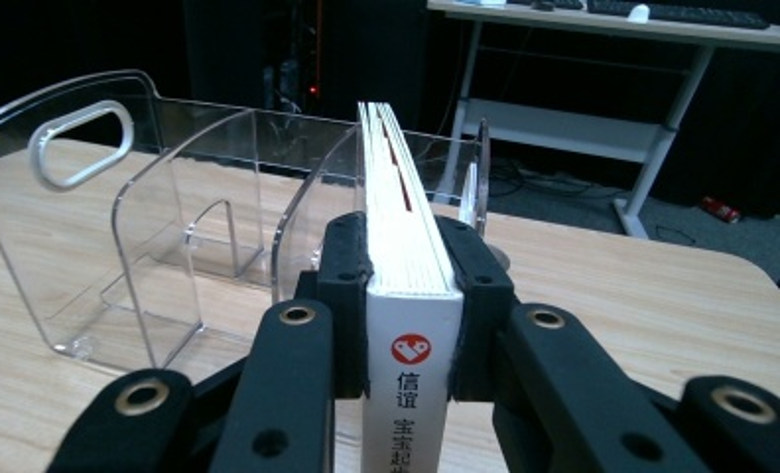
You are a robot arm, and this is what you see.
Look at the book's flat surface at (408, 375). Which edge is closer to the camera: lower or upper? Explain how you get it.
Normal (right, down, forward): (0.08, 0.42, -0.90)
Result: The upper edge.
